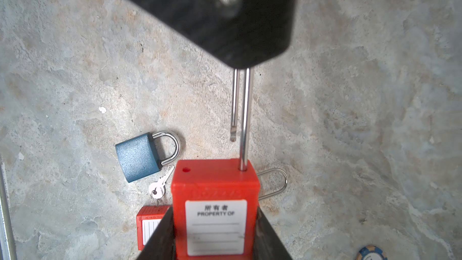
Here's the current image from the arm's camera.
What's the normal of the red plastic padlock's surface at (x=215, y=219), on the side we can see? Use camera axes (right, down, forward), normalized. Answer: [0.15, 0.34, -0.93]
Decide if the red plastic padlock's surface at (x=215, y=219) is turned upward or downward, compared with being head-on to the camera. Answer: Down
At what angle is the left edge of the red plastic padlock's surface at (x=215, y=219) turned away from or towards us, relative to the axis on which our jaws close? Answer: Towards by 1°
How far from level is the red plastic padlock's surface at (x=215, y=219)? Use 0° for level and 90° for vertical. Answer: 15°
